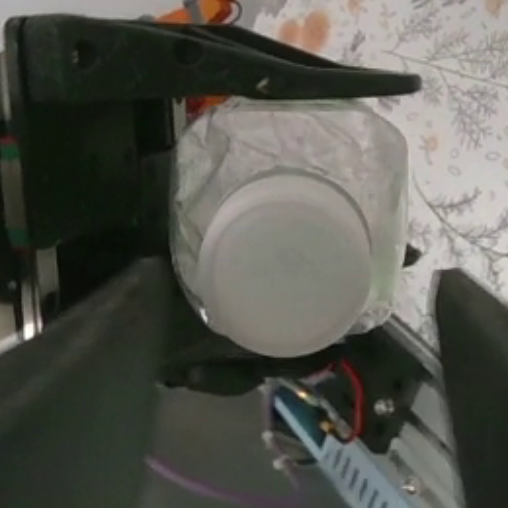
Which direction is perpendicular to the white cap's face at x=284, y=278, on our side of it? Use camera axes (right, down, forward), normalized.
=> x=-0.15, y=0.31, z=-0.94
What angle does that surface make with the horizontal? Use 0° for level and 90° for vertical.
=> 53°
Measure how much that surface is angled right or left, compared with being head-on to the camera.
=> left by 7°
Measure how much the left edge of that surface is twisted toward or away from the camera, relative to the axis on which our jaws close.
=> away from the camera by 4°
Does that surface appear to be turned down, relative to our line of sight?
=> yes
